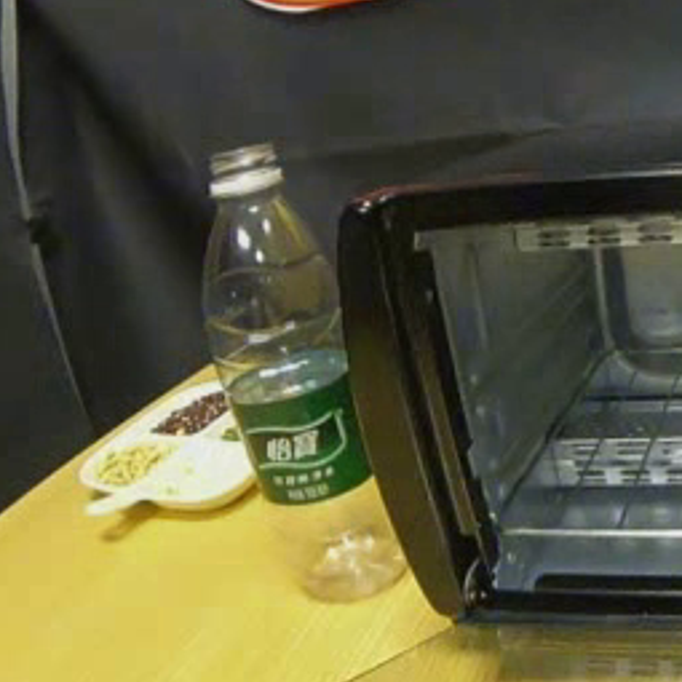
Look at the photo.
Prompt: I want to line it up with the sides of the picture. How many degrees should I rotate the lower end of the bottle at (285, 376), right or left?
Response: turn it 14 degrees left

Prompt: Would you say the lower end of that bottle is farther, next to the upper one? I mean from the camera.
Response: yes

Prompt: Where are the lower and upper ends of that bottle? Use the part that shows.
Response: (357, 599) and (246, 147)

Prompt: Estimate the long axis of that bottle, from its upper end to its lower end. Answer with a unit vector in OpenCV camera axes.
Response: x=0.21, y=0.97, z=0.14

